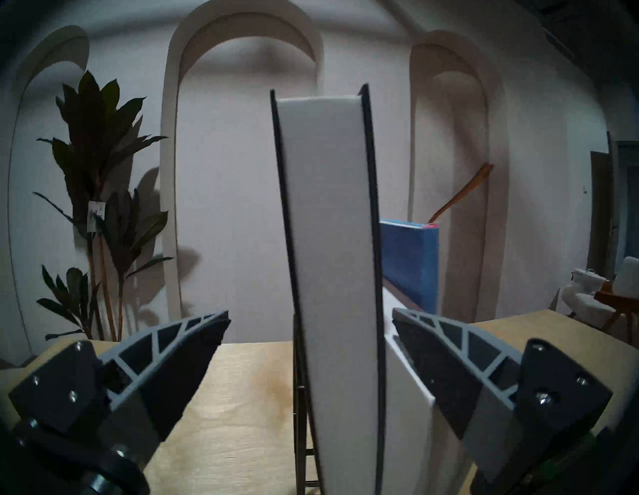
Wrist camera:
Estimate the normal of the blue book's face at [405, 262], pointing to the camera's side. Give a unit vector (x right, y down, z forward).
(-0.94, 0.12, -0.33)
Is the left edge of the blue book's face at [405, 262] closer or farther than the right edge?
farther
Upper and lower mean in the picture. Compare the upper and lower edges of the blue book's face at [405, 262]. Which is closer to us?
the upper edge
